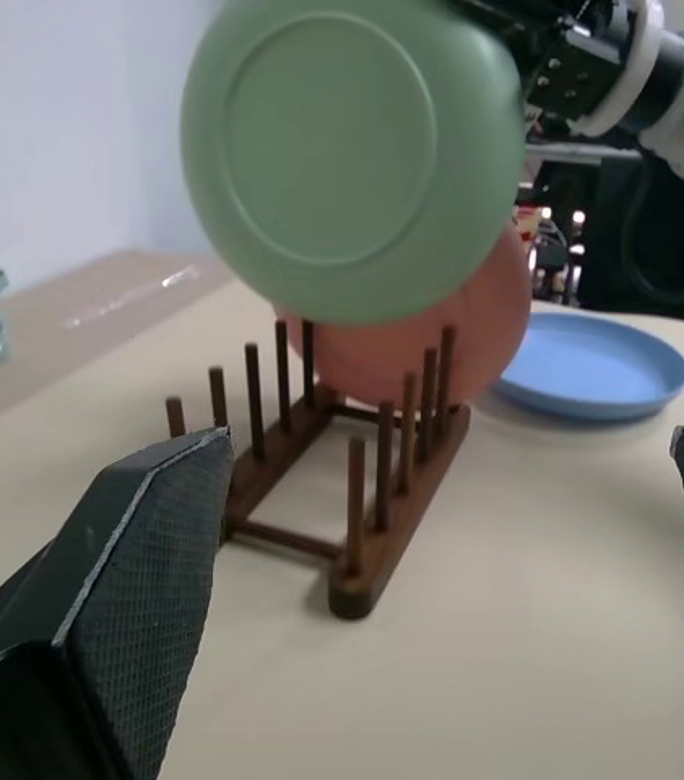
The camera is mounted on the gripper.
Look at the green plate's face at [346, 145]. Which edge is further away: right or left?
Left
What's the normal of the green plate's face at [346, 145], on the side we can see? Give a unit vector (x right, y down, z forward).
x=-0.28, y=0.39, z=-0.88
